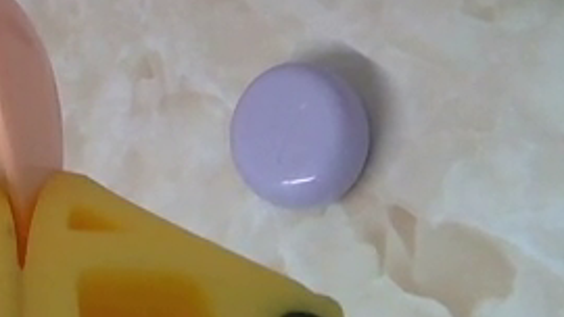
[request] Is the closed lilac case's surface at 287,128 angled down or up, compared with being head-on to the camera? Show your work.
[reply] Normal (right, down, forward): (-0.57, -0.21, -0.79)
Result: up
